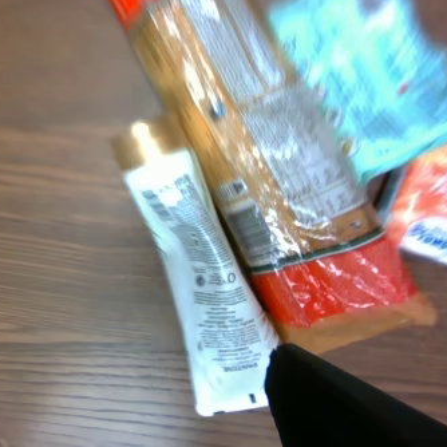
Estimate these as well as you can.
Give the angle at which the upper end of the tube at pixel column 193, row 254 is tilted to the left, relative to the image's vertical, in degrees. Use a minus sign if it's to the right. 20
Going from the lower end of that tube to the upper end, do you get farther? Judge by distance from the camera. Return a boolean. False
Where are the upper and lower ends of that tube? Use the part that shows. column 143, row 120 and column 250, row 408
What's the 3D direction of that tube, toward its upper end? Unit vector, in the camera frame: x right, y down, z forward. x=-0.31, y=-0.92, z=-0.22
